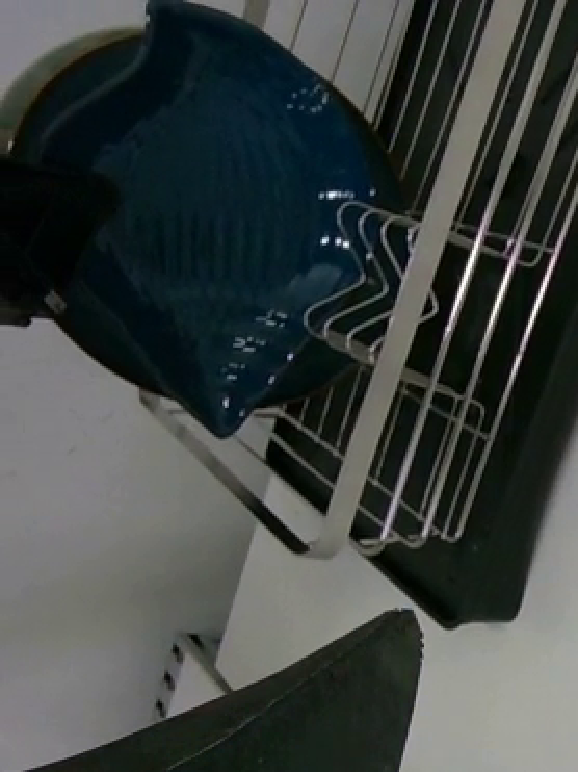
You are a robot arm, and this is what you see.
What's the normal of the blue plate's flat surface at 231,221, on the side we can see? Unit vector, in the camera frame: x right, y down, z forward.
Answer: [-0.06, 0.16, -0.98]
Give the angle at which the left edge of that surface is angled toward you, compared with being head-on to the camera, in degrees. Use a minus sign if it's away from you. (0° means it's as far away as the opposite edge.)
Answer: -6
